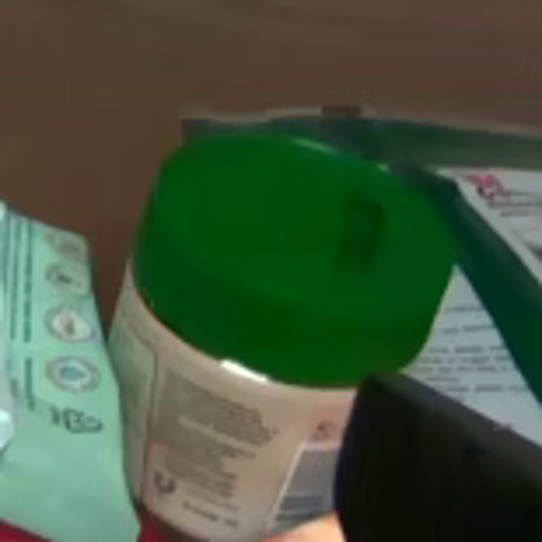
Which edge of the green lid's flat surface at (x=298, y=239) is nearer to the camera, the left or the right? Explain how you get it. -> Normal (right, down, forward): [0.20, -0.70, -0.68]
Result: the left edge
